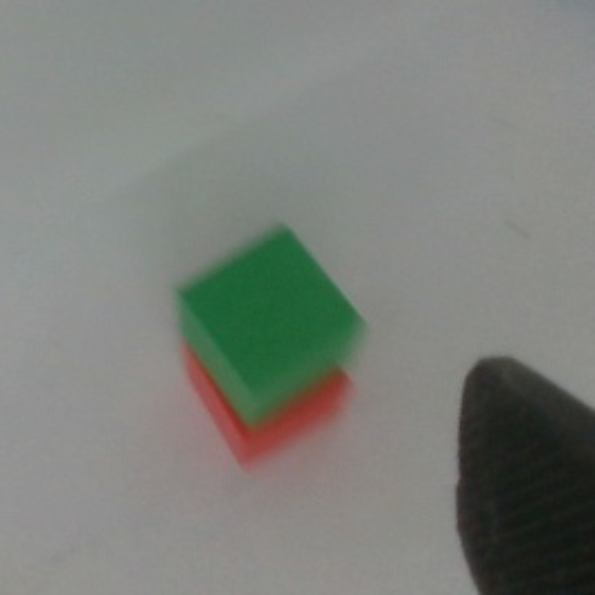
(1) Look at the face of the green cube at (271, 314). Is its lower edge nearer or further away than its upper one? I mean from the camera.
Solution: Nearer
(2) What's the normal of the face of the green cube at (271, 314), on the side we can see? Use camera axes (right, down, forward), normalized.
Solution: x=0.12, y=-0.27, z=-0.96
